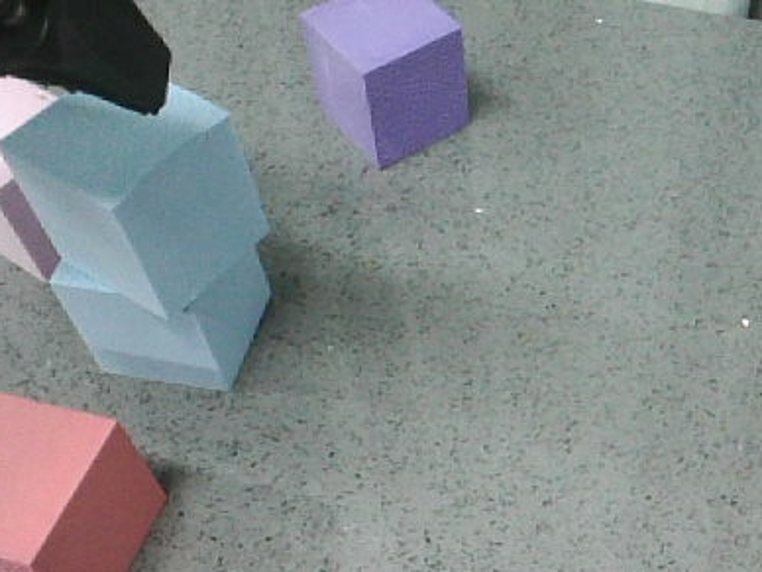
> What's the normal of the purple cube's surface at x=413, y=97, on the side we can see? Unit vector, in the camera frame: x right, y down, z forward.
[0.55, 0.57, -0.61]
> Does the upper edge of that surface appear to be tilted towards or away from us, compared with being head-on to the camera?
Towards us.
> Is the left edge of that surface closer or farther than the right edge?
Closer.
